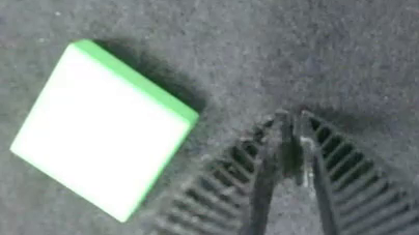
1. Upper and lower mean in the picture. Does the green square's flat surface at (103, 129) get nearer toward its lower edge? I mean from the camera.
nope
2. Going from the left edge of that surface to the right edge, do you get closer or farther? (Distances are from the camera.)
closer
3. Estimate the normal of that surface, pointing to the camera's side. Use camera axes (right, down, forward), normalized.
x=-0.29, y=0.33, z=-0.90
